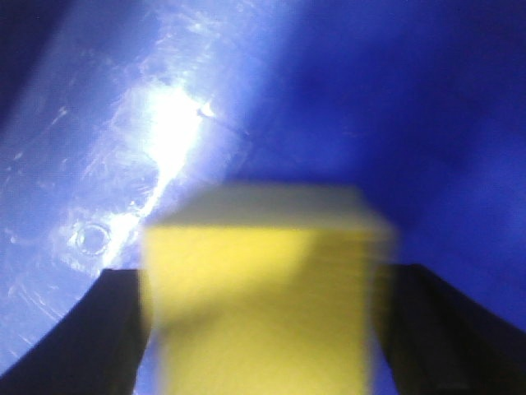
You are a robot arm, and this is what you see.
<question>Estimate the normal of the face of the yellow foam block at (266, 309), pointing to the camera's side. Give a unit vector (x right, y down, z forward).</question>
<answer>x=-0.02, y=0.12, z=-0.99</answer>
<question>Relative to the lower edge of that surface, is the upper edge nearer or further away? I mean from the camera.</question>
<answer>Nearer</answer>
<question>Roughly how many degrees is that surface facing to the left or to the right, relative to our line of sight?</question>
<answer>To the left by 1°</answer>
